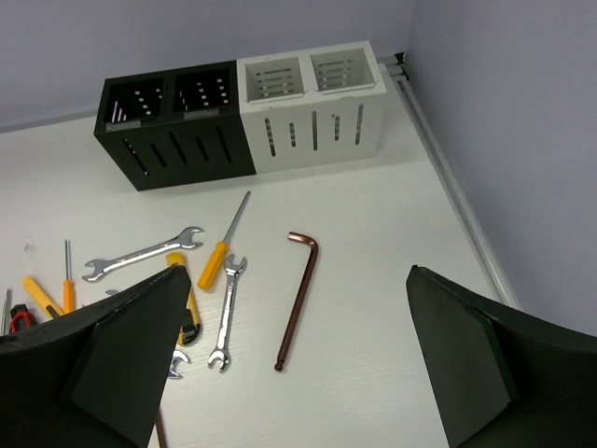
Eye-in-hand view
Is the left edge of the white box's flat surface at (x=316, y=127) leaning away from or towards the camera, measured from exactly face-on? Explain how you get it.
Normal (right, down, forward): (0.12, 0.86, -0.49)
Result: Towards.
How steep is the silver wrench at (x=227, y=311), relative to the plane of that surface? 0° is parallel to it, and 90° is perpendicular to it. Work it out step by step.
Ends: upper (x=236, y=254); lower (x=217, y=371)
Axis, lower to upper (right, down, forward): (0.07, -0.87, 0.49)
Other normal: (0.12, 0.86, -0.49)
Result: 79 deg.
